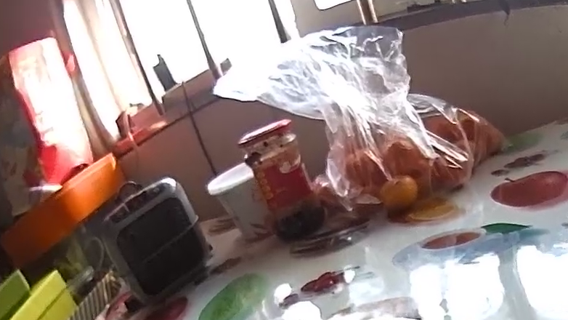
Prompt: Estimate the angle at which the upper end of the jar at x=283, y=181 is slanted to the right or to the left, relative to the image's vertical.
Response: To the left by 21 degrees.

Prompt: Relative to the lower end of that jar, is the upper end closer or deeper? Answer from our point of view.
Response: Closer.

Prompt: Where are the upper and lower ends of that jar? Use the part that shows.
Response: x=262, y=126 and x=305, y=237

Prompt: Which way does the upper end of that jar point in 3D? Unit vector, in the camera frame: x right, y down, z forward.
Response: x=-0.36, y=-0.92, z=-0.17

